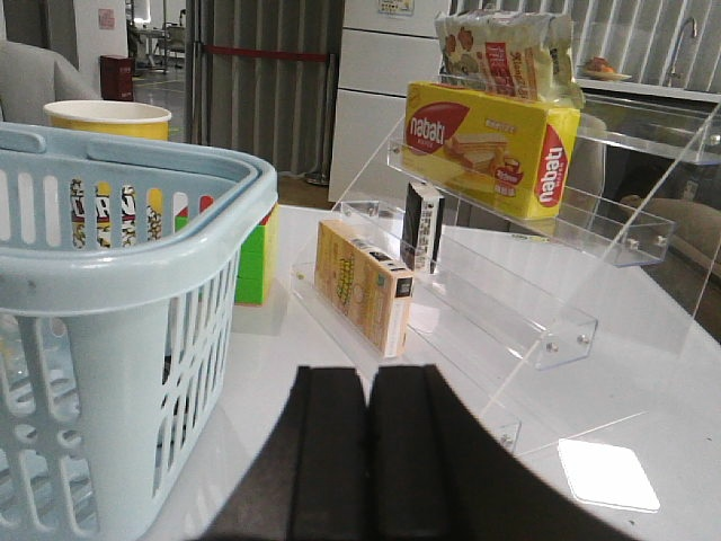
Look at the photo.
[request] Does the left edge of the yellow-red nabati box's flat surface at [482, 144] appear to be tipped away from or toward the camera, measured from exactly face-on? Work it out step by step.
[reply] Normal (right, down, forward): x=-0.87, y=0.14, z=-0.47
Result: Away
